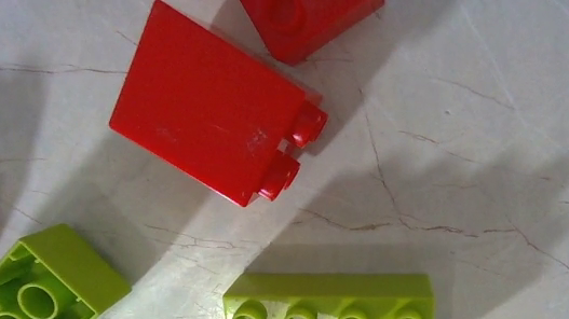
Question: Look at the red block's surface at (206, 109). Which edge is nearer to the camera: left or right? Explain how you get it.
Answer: Normal (right, down, forward): (-0.20, 0.12, -0.97)
Result: right

